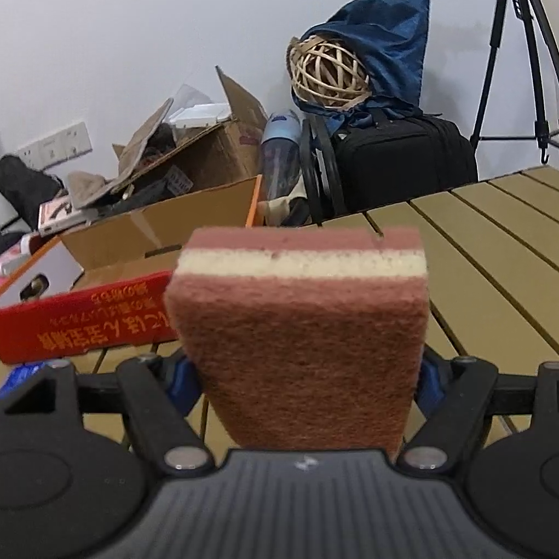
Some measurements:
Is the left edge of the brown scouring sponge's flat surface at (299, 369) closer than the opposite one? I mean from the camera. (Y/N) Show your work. Normal (right, down, forward): [-0.14, 0.58, -0.80]
Result: N
